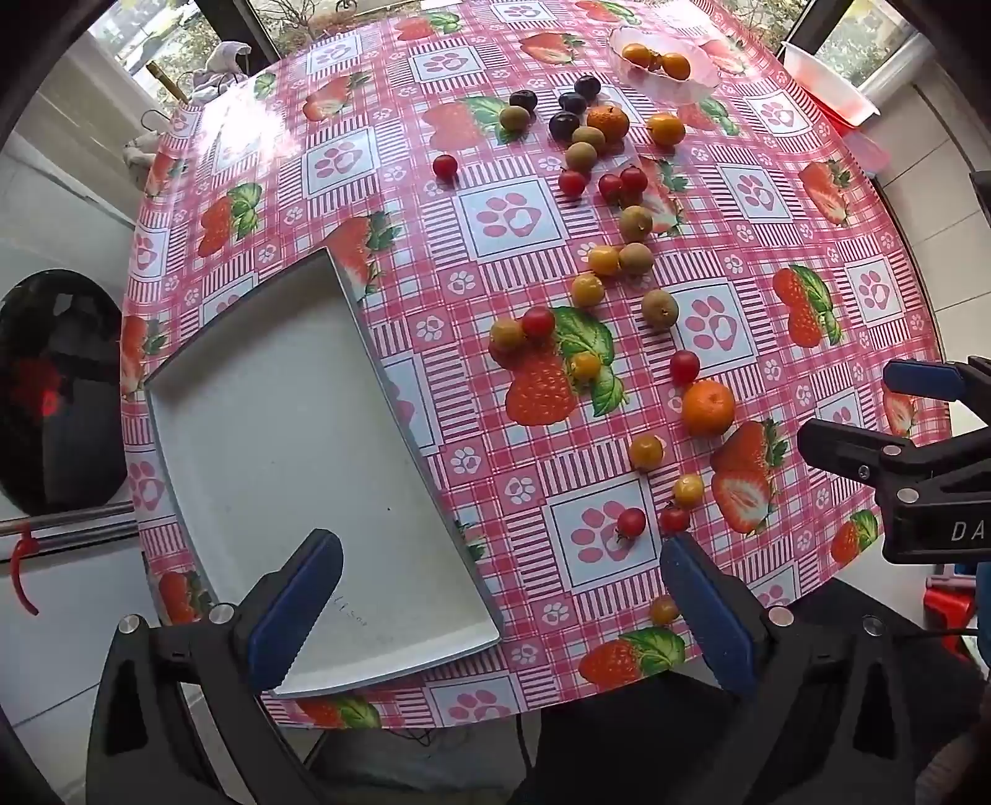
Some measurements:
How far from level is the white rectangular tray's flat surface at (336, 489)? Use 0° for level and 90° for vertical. 1°
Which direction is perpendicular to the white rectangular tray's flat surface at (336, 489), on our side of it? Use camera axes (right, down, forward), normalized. x=-0.01, y=-0.11, z=-0.99
